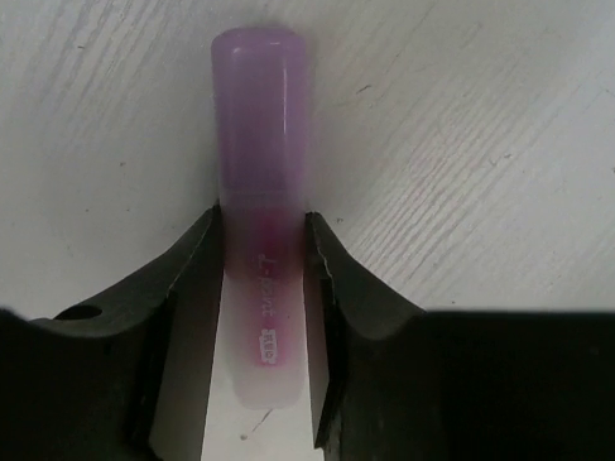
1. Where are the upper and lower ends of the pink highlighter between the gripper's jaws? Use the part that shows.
(x=260, y=28) and (x=266, y=407)
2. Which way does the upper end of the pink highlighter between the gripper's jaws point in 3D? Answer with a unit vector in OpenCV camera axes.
x=0.01, y=-0.93, z=-0.38
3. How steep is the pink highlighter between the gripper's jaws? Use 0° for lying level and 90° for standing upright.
3°
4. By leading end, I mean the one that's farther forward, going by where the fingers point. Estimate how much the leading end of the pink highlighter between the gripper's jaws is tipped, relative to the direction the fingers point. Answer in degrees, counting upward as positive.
54
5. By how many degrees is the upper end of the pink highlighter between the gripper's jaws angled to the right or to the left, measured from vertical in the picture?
1° left
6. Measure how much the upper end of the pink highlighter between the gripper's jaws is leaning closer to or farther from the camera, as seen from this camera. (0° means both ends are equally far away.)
23° closer
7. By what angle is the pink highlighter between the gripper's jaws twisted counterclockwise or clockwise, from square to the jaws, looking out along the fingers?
1° CCW
